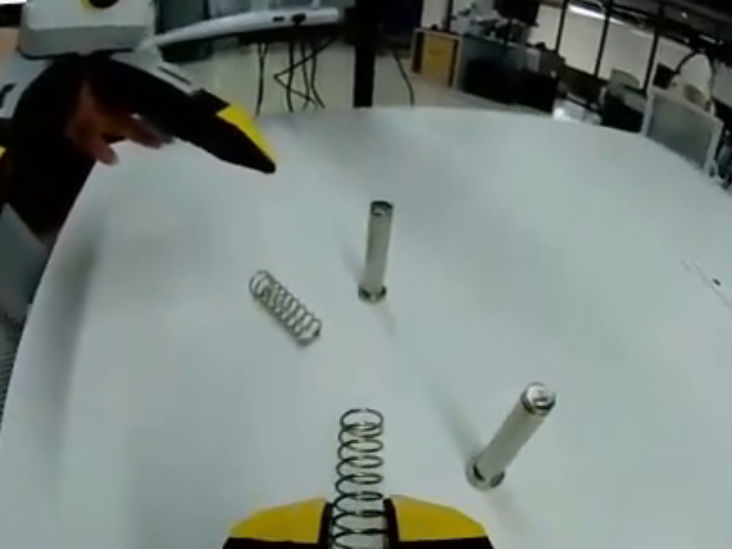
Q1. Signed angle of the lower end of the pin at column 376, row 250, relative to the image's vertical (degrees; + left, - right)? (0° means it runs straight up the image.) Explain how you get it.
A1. Ends: lower column 370, row 301; upper column 382, row 200
Result: 7

